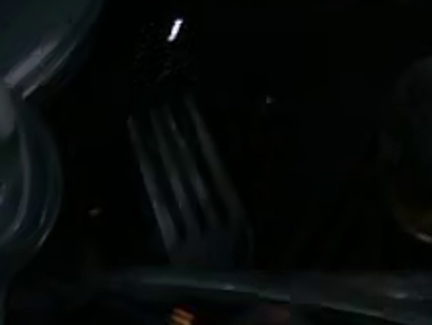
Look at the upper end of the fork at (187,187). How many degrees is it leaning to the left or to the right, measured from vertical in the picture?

20 degrees left.

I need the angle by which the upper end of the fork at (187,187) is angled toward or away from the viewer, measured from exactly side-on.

48 degrees away.

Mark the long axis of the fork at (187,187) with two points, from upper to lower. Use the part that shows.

(156,101) and (218,270)

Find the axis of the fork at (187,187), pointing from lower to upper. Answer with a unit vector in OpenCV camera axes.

x=-0.24, y=-0.62, z=0.75

